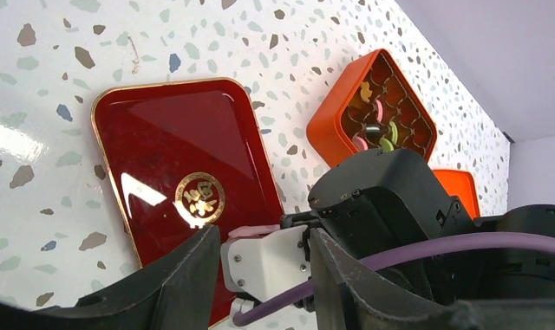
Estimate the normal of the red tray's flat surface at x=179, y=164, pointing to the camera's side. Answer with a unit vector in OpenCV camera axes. x=0.59, y=-0.16, z=-0.79
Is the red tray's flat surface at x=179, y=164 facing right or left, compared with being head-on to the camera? right
